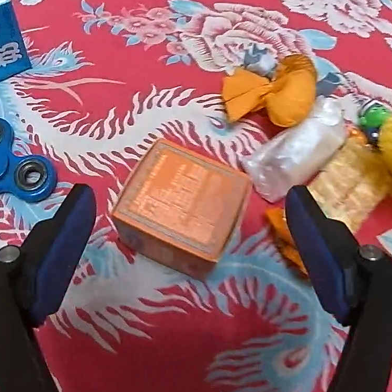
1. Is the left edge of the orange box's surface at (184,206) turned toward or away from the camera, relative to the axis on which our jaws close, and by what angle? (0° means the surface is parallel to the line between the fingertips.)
6 deg toward
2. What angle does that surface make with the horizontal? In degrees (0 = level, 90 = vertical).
1 deg
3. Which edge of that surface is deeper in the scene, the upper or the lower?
Upper
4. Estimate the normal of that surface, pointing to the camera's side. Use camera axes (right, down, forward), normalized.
[0.12, -0.39, -0.91]
